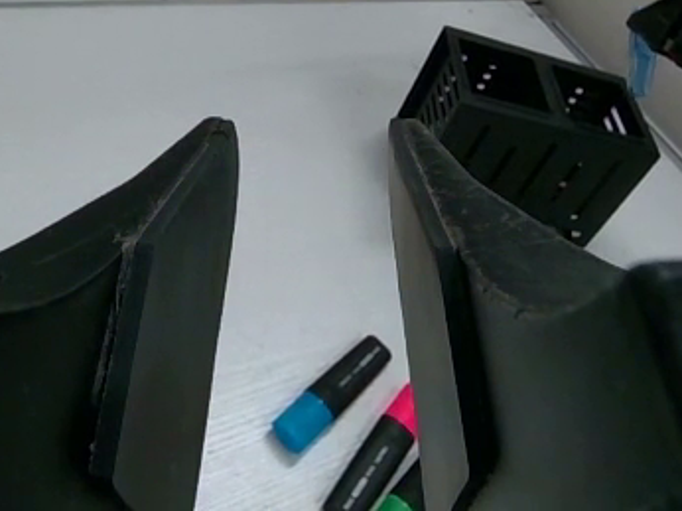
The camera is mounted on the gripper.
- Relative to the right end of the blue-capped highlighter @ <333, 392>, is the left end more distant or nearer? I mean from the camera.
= Nearer
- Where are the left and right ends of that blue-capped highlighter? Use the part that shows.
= <281, 443> and <383, 344>
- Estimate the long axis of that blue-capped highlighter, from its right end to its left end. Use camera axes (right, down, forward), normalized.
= x=-0.61, y=0.45, z=-0.65
